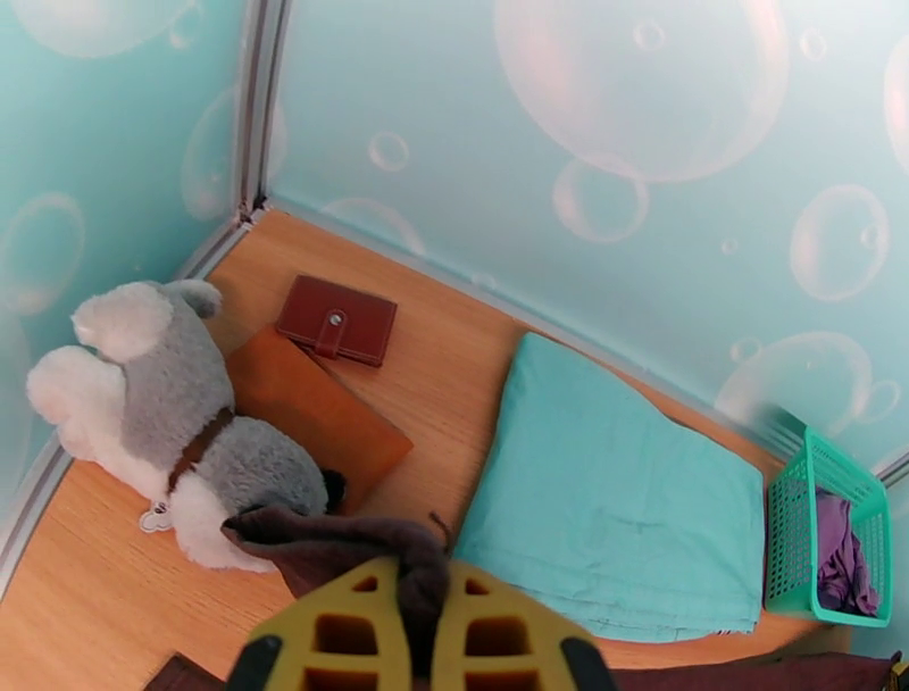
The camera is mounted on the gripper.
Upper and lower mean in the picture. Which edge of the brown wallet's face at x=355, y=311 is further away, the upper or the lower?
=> Upper
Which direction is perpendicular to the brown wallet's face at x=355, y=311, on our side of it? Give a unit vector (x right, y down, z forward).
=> x=0.28, y=-0.50, z=-0.82
